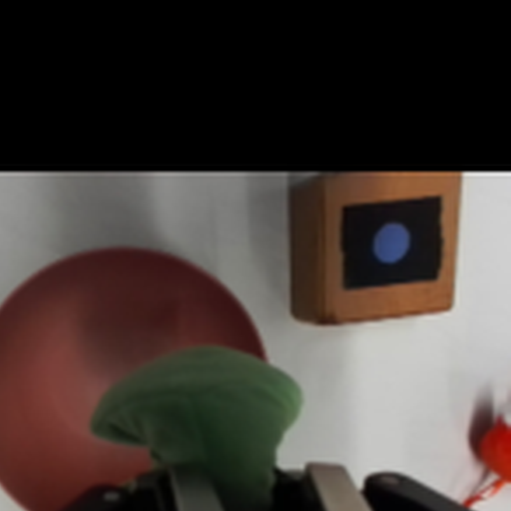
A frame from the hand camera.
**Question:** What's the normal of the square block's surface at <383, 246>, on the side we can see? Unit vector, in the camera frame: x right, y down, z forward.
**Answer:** [0.33, -0.06, -0.94]

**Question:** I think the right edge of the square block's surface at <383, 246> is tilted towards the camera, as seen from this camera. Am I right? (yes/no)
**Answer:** No

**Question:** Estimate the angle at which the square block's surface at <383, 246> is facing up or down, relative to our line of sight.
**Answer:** 3 degrees up

